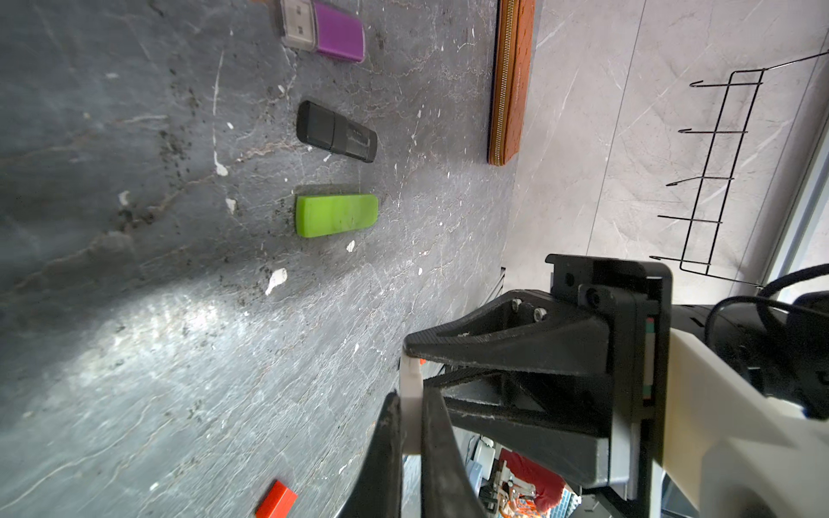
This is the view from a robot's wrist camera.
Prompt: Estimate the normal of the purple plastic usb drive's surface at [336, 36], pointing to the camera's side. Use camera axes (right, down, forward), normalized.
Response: (0.87, 0.25, -0.42)

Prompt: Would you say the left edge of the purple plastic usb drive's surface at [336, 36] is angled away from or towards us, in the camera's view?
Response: towards

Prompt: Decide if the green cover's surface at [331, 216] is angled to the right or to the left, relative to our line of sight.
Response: right

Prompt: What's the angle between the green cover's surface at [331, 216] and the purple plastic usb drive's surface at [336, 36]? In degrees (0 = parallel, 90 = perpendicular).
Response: 3°

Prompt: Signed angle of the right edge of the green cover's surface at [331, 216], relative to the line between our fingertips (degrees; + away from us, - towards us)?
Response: 61

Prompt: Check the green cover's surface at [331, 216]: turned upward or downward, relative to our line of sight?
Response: down

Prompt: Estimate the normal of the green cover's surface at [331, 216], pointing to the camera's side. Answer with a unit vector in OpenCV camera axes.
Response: (0.88, 0.20, -0.44)

